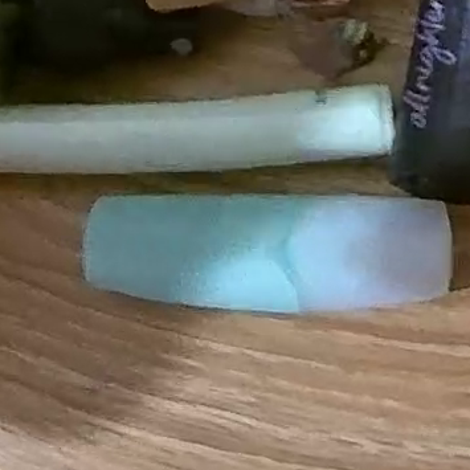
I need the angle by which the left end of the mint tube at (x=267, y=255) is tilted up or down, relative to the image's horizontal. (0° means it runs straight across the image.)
Up by 2°
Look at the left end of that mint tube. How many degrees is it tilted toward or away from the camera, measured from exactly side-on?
Away by 9°
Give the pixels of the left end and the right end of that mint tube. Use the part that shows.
(x=82, y=239) and (x=452, y=253)
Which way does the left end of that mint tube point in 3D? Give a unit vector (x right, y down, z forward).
[-0.98, -0.05, 0.19]
